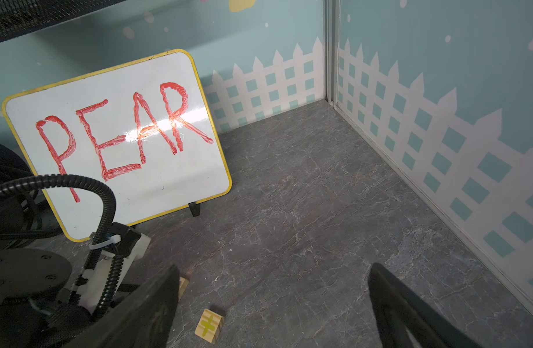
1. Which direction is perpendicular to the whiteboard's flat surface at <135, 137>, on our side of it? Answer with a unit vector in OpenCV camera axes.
(0.07, 0.19, -0.98)
